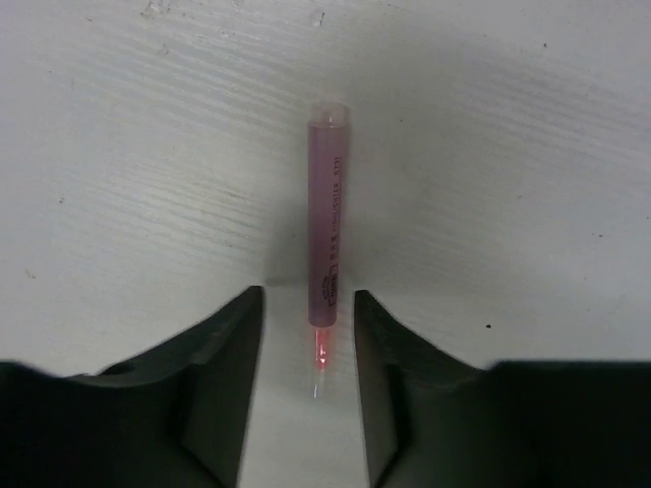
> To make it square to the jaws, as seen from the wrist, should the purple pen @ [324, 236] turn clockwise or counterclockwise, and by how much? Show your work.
Ends: upper [328, 102]; lower [320, 366]
Axis, lower to upper (right, down, forward): (0.03, -0.90, -0.43)
Fingers: (0.00, -0.76, 0.65)
Result: Turn it counterclockwise by 1 degree.
